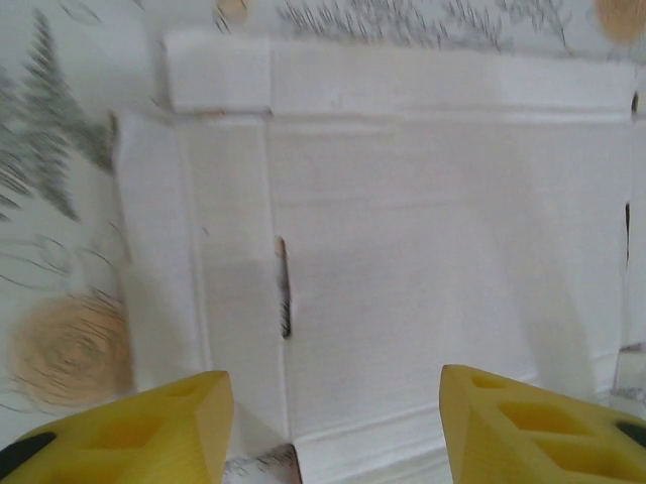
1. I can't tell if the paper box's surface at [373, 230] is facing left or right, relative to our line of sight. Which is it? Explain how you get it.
Normal (right, down, forward): x=0.34, y=0.12, z=-0.93
Result: Right
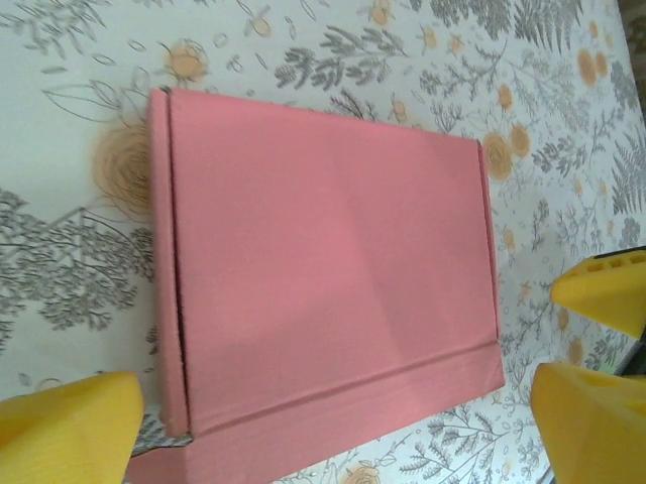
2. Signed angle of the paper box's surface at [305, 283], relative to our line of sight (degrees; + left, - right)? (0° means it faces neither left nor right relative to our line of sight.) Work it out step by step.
Normal (right, down, forward): x=0.55, y=-0.10, z=-0.83
Result: -31
